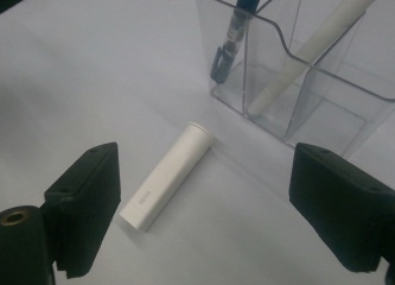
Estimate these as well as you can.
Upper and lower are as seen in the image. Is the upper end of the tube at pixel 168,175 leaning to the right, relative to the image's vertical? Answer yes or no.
yes
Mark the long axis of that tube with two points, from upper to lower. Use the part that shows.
204,128 and 130,225
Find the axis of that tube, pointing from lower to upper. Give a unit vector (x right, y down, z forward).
x=0.58, y=-0.76, z=0.29
